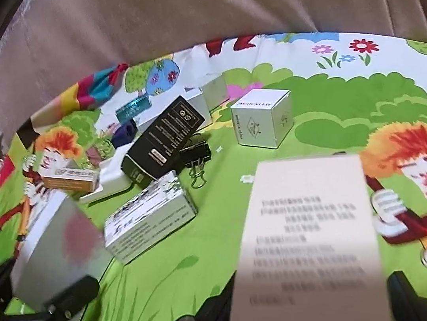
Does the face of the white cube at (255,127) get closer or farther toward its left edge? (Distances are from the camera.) Farther
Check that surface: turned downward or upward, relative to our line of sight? Downward
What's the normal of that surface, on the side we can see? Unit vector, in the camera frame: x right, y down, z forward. [-0.52, 0.59, -0.62]
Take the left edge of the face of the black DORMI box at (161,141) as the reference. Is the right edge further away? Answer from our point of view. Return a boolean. True
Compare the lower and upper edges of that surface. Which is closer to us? The lower edge
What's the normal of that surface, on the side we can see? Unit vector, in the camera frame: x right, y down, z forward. [0.42, -0.31, -0.85]
